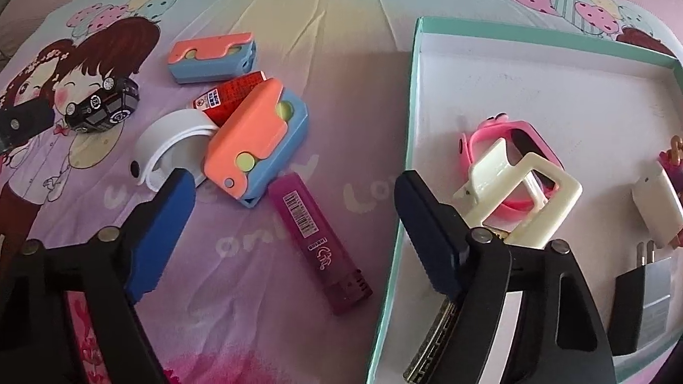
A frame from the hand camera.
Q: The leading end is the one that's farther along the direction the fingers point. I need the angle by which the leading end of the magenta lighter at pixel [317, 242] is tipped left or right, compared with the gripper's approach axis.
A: 28 degrees left.
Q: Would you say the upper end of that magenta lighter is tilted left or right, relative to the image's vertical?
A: Left.
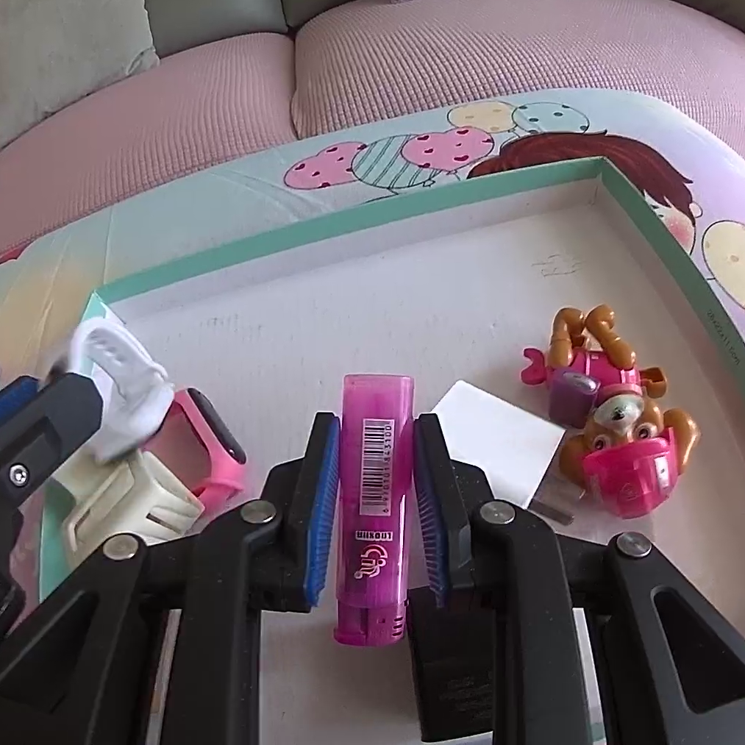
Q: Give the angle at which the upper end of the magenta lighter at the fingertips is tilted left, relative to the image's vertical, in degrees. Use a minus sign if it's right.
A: -3
